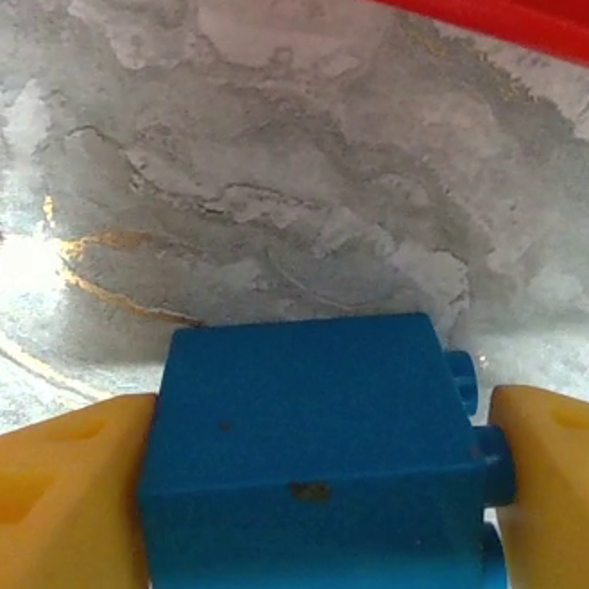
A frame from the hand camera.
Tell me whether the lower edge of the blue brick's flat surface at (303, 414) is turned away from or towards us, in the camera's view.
towards us

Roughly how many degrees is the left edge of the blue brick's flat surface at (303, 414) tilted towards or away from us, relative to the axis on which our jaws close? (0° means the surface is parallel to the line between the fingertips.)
1 deg away from us

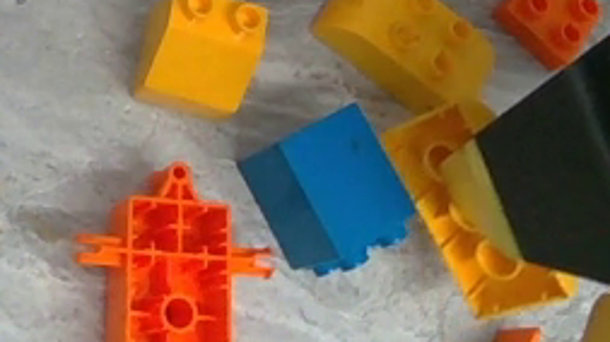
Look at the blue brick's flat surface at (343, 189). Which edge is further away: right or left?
the right edge

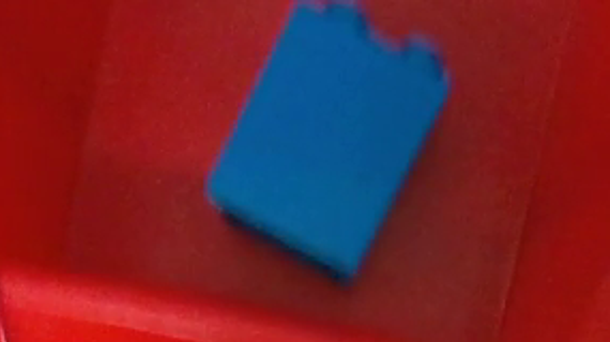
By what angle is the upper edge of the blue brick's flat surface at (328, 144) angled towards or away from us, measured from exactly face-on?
15 deg away from us

